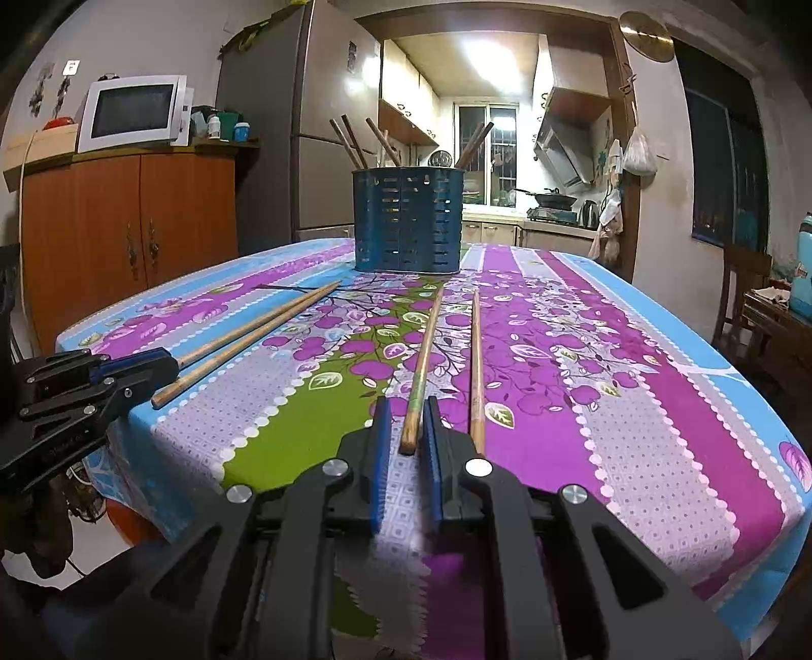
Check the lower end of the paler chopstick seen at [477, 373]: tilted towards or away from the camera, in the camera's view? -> towards the camera
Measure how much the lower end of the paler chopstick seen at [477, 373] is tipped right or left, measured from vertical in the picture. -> 0 degrees
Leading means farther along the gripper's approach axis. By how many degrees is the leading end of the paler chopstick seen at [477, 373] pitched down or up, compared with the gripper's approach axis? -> up by 8 degrees
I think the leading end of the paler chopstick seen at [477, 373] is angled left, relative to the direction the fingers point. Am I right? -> no
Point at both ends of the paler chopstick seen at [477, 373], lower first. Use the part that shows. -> [476, 457] and [474, 288]
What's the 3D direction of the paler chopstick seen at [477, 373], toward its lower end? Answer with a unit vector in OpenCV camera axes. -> x=-0.20, y=0.36, z=-0.91
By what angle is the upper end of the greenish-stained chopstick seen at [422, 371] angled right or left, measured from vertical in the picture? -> right by 12 degrees
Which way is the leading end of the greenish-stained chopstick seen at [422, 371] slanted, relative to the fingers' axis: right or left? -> right
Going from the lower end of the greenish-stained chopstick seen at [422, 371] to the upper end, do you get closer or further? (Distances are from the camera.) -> further
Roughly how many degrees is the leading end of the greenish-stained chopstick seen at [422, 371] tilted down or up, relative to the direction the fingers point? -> up by 8 degrees
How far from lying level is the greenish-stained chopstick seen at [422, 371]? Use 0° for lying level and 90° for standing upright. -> 0 degrees
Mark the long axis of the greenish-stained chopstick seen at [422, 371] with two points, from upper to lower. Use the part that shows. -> [438, 287] and [404, 455]
